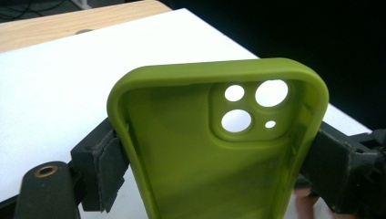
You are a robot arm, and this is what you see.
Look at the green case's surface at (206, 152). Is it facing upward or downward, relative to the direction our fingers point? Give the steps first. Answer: Normal (right, down, forward): x=0.02, y=0.50, z=-0.86
Fingers: x=0.00, y=-0.32, z=0.95
Result: downward
